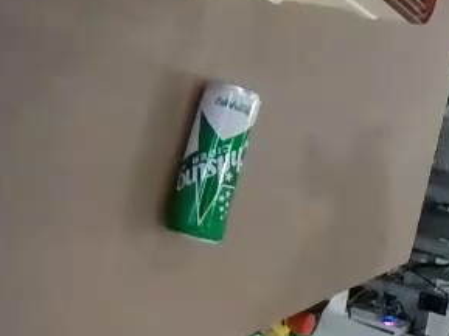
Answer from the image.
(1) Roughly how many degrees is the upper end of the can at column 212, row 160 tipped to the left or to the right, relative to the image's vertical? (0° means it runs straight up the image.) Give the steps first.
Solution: Ends: upper column 237, row 85; lower column 190, row 237
Result: 17° right
